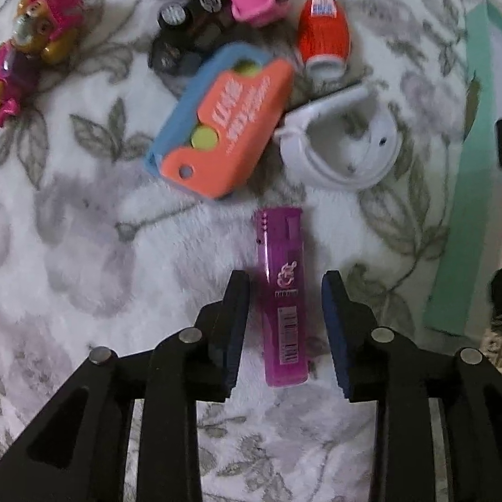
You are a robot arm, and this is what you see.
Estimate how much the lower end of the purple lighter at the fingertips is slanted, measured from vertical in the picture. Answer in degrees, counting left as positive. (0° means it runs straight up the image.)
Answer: -3
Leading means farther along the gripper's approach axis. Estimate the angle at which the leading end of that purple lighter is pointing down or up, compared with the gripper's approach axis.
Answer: 69 deg up
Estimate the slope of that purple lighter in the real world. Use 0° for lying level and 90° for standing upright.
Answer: 1 deg
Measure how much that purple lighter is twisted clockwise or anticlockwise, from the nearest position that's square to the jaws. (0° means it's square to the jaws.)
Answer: 4 deg anticlockwise
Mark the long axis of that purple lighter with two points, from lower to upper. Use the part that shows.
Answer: <288, 387> and <278, 206>
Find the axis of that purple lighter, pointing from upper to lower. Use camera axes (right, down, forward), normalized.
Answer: x=0.05, y=1.00, z=0.06
